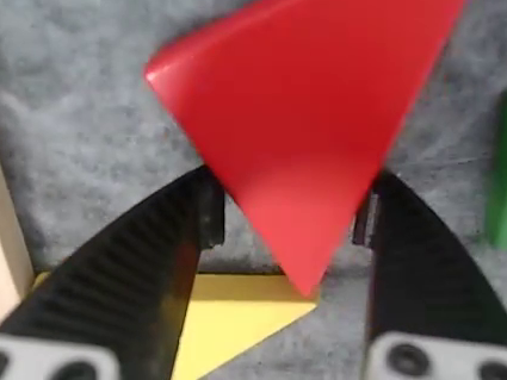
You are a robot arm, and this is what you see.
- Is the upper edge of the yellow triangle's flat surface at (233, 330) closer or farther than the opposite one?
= Closer
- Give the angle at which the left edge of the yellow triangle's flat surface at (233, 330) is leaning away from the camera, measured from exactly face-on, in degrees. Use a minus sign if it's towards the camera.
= 5
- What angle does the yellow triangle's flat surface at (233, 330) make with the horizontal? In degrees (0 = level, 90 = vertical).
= 3 degrees
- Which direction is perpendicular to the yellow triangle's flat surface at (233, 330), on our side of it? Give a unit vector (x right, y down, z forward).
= (-0.02, 0.70, -0.72)
